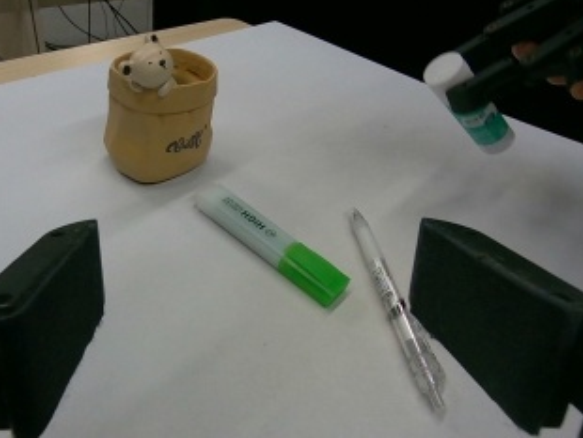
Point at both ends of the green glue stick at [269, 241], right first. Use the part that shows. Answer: [342, 295] and [199, 190]
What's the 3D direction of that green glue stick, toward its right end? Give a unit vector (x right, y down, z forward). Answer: x=0.78, y=0.54, z=-0.32
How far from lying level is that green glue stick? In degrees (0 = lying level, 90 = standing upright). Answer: 0 degrees.
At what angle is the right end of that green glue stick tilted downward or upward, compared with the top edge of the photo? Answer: Down by 36 degrees.
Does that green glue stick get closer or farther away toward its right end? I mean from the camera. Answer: Closer.
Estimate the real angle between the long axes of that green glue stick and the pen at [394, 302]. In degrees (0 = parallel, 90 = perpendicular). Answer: 41 degrees.
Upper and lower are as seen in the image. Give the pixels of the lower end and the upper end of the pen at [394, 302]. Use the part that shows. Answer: [444, 410] and [351, 210]
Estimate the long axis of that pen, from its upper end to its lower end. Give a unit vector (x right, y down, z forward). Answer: x=0.20, y=0.69, z=-0.70
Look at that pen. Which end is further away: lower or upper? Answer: Upper.
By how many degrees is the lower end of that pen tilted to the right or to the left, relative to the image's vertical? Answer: Right by 25 degrees.
